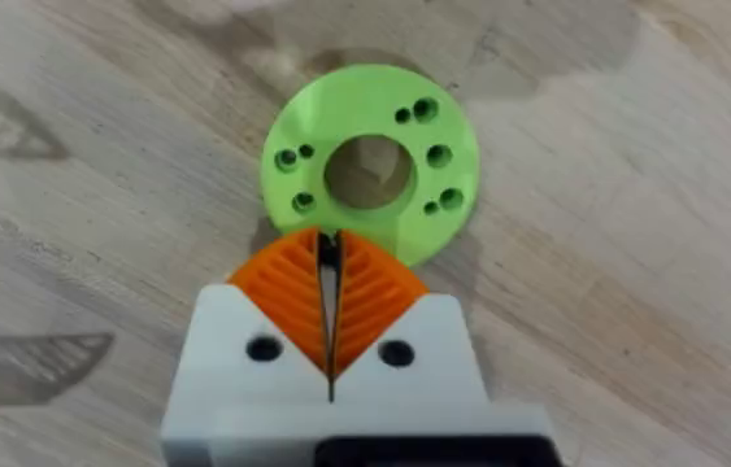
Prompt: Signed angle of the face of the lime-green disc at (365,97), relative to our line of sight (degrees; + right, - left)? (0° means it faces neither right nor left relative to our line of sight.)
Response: 6

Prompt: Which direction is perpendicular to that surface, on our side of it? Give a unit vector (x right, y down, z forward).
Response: [0.10, 0.37, -0.92]

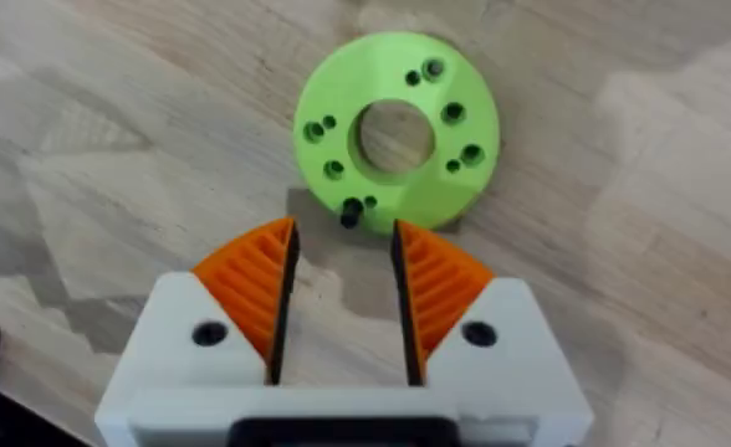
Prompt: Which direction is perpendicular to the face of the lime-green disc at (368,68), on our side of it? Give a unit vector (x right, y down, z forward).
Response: [-0.15, 0.39, -0.91]

